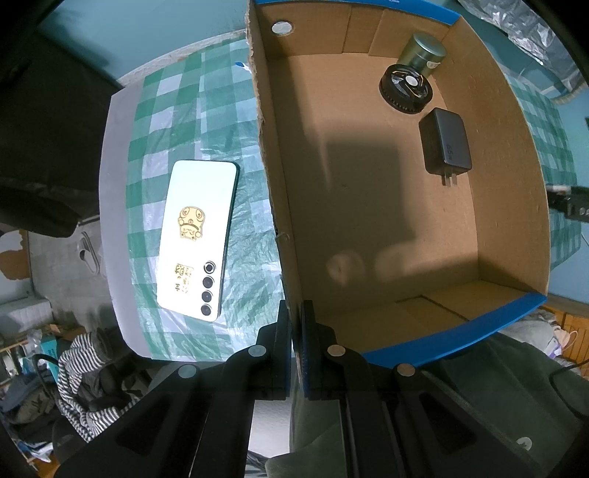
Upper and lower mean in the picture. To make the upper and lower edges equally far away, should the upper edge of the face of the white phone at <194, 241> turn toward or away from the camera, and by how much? Turn it 1° away from the camera
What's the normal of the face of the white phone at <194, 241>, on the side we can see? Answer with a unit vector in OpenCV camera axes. [-0.01, 0.01, -1.00]
